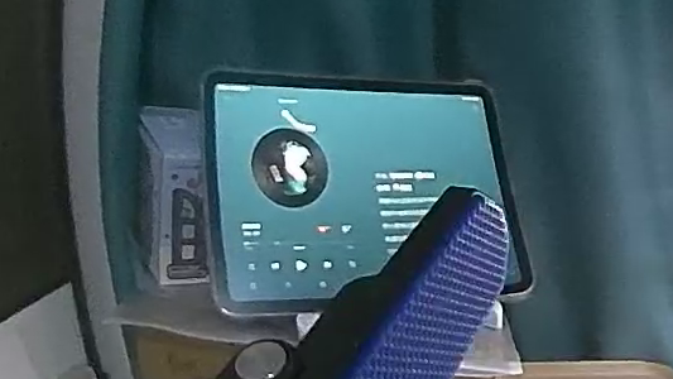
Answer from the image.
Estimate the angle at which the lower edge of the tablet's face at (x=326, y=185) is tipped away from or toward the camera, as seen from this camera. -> toward the camera by 21 deg
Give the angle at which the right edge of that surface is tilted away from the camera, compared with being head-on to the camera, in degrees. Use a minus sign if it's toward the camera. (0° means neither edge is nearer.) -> 9
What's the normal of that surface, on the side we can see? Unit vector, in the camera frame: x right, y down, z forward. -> x=0.16, y=-0.35, z=-0.92
